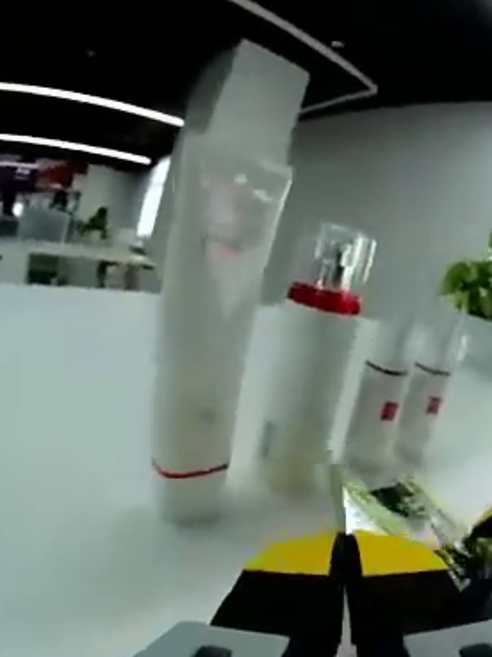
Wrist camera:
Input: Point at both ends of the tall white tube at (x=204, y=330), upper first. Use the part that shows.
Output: (x=245, y=143) and (x=186, y=521)
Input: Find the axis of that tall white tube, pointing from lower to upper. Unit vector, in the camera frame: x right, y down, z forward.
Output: (0.17, -0.97, -0.15)
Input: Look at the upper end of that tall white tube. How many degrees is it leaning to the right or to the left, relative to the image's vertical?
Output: Right by 9 deg
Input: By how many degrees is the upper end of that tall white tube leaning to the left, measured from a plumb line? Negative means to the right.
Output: 1
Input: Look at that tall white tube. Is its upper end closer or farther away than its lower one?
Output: Closer
